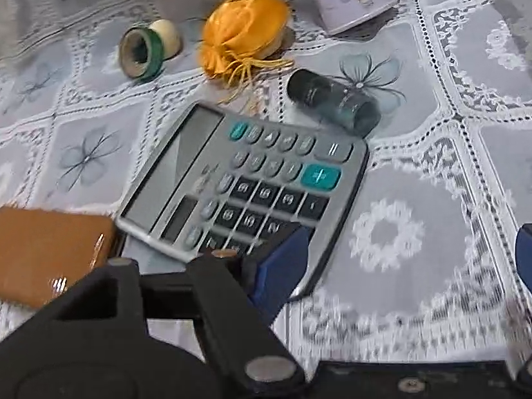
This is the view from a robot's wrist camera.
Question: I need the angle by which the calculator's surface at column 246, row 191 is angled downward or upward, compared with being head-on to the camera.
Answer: 36 degrees up

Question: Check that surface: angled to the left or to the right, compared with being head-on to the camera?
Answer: left

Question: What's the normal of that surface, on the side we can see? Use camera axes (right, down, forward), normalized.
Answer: x=-0.32, y=-0.54, z=-0.78

